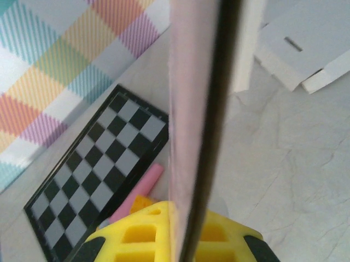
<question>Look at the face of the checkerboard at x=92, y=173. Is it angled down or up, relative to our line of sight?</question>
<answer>up</answer>
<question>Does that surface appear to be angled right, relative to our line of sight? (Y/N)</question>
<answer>N</answer>
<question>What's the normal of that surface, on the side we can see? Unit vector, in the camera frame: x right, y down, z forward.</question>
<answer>x=-0.40, y=-0.37, z=-0.84</answer>
